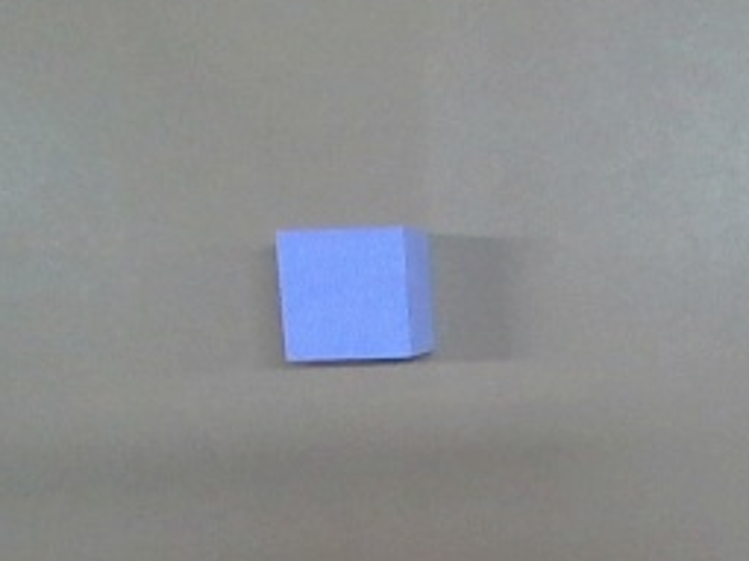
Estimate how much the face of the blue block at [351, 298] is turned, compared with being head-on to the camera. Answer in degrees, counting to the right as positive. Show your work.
Normal (right, down, forward): x=-0.23, y=0.01, z=-0.97
Result: -14
